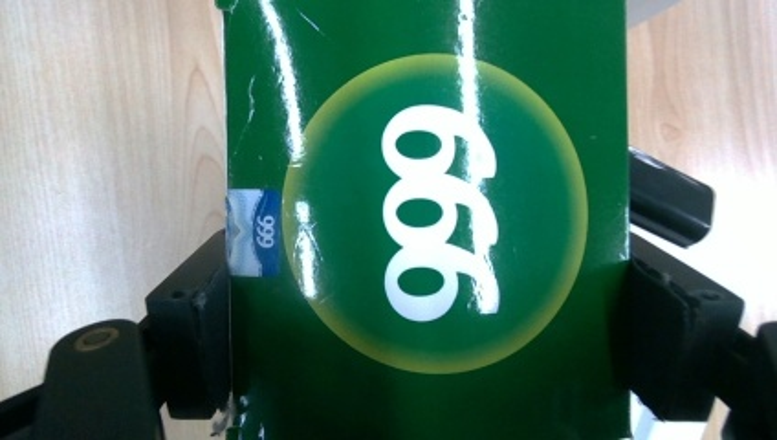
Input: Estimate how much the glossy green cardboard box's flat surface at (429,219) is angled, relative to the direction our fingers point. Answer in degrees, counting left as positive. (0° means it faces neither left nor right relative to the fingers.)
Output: -1
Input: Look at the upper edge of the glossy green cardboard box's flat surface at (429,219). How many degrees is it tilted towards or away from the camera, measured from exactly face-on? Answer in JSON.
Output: {"direction": "towards", "degrees": 2}
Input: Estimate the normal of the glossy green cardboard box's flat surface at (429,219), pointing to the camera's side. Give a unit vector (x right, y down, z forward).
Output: (0.02, 0.04, -1.00)
